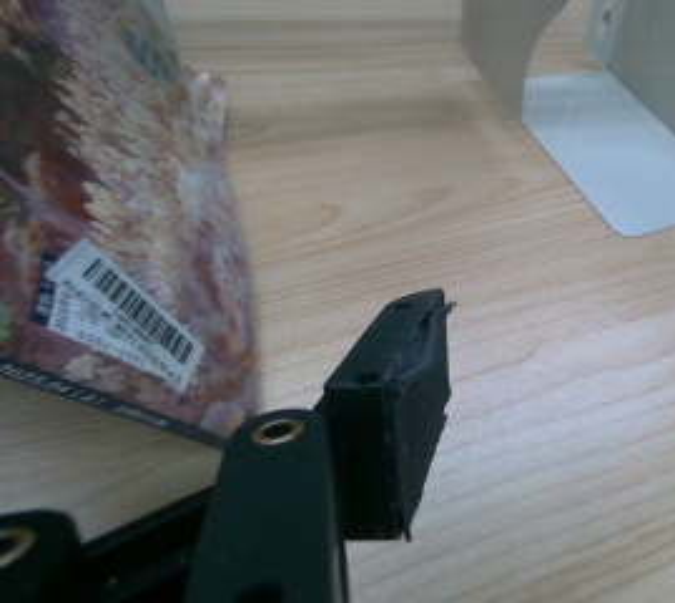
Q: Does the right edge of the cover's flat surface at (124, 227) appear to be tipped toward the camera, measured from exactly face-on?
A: nope
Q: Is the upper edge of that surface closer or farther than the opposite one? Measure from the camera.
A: farther
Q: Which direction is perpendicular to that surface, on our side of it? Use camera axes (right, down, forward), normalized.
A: x=0.83, y=-0.46, z=-0.32
